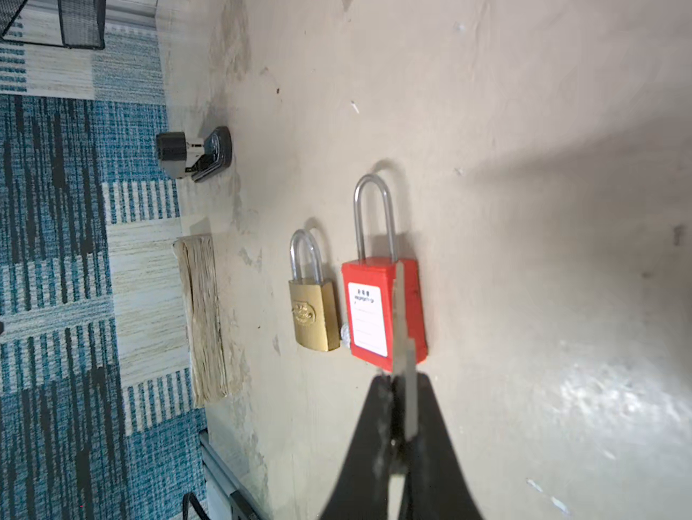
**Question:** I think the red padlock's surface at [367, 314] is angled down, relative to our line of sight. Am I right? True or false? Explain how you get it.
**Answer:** Normal (right, down, forward): x=-0.84, y=0.17, z=-0.52
Result: True.

